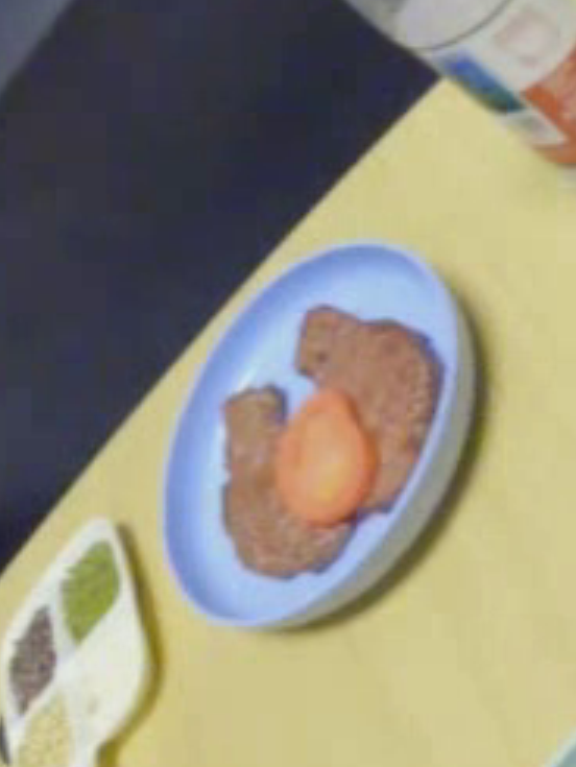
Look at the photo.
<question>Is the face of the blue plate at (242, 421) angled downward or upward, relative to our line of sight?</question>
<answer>Up</answer>
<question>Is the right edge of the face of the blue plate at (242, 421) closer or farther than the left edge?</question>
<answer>Closer</answer>
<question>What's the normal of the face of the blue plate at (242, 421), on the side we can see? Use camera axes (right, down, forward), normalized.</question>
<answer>x=-0.73, y=-0.37, z=-0.58</answer>
